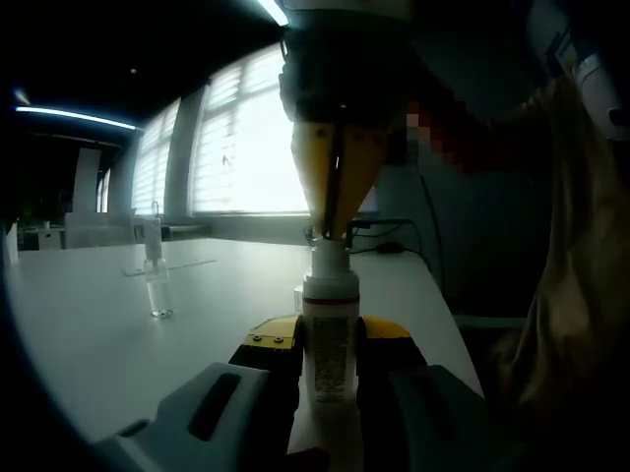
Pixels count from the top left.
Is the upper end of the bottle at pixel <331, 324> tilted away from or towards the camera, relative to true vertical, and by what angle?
Away from the camera by 8 deg
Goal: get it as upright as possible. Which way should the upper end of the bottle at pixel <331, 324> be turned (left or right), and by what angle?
Turn it right by 2 deg
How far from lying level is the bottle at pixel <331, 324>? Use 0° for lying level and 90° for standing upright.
82 deg
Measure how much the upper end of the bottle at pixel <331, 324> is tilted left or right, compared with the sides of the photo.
Left by 1 deg
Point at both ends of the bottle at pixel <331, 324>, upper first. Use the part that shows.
<329, 239> and <331, 407>
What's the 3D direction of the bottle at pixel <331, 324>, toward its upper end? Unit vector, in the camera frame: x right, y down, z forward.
x=-0.02, y=-1.00, z=0.06
